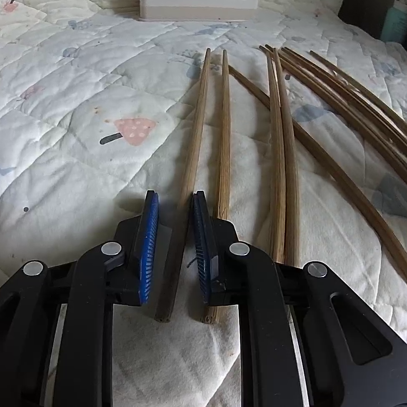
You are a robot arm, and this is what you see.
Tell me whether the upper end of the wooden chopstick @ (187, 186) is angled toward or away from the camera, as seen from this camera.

Away.

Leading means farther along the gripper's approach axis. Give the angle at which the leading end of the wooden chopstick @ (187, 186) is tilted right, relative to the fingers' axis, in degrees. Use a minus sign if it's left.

11

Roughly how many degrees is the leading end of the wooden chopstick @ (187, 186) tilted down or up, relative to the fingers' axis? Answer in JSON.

{"direction": "up", "degrees": 28}

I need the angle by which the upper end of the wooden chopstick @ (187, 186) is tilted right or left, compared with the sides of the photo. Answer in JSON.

{"direction": "right", "degrees": 10}

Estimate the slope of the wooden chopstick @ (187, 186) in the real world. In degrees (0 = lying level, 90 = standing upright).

1°.

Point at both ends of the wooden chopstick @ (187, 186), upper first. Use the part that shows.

(209, 48) and (162, 321)

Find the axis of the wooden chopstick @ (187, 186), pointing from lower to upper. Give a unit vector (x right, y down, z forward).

[0.10, -0.84, 0.53]

